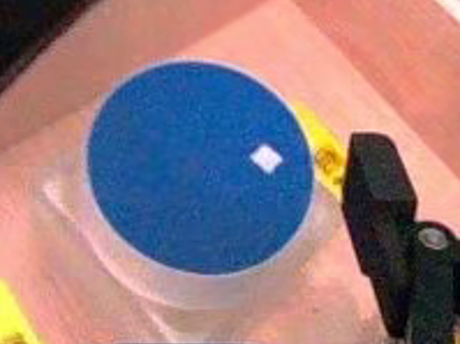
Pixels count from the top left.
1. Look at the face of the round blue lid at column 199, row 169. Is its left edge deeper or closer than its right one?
closer
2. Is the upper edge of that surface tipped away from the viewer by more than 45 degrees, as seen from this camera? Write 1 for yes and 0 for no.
0
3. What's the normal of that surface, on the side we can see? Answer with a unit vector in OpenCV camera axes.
(0.16, -0.45, -0.88)
